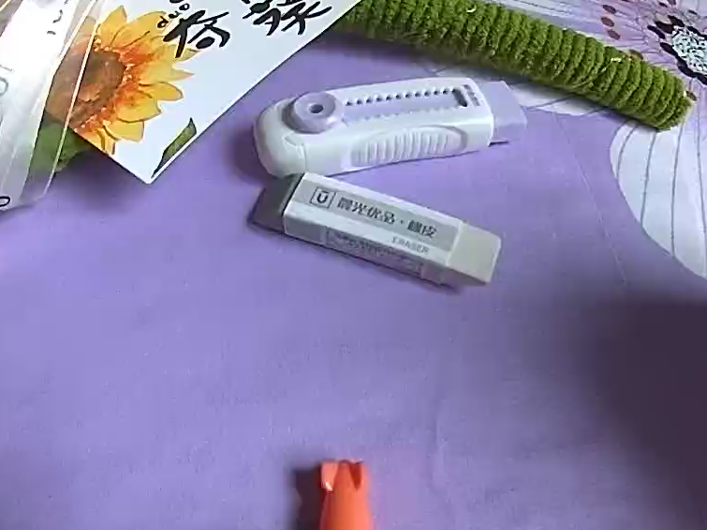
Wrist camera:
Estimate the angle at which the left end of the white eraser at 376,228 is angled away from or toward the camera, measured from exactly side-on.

Away from the camera by 7°

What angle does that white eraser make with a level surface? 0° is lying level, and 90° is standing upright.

2°

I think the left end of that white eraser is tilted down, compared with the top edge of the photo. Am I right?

Nope

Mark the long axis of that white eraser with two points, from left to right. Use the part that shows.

257,189 and 493,272

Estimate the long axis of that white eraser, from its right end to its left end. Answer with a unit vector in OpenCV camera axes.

x=-0.93, y=-0.34, z=0.14

